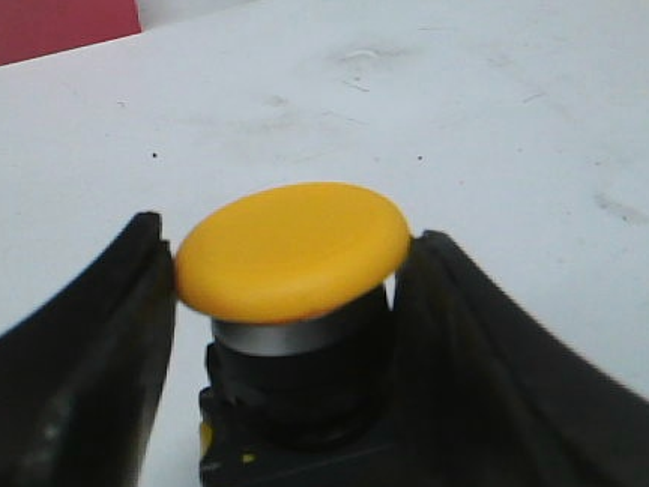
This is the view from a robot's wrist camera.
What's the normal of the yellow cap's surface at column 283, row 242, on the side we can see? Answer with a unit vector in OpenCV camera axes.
[-0.12, -0.85, -0.51]
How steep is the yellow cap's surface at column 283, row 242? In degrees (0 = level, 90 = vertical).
20°
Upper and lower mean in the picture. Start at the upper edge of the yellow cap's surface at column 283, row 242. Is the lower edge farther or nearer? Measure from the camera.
nearer
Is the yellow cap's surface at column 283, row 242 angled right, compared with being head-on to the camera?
no
